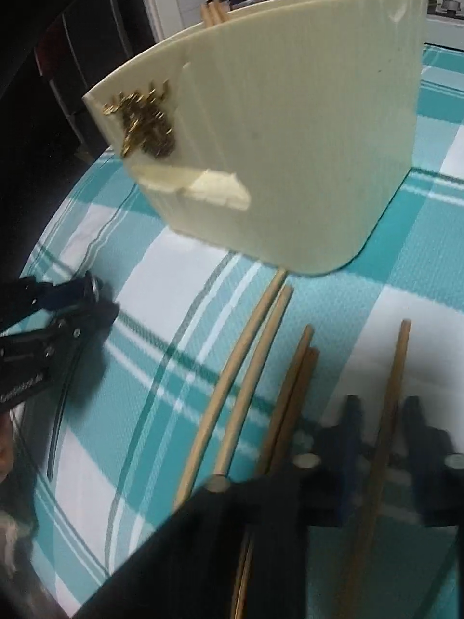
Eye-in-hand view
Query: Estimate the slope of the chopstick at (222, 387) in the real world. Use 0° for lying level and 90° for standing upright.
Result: 1°
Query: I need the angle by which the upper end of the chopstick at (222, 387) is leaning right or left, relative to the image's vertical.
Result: right by 24°
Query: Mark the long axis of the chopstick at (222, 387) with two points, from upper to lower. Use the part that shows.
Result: (284, 269) and (177, 510)
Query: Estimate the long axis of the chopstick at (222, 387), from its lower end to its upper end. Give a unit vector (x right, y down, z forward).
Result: (0.49, -0.86, 0.15)
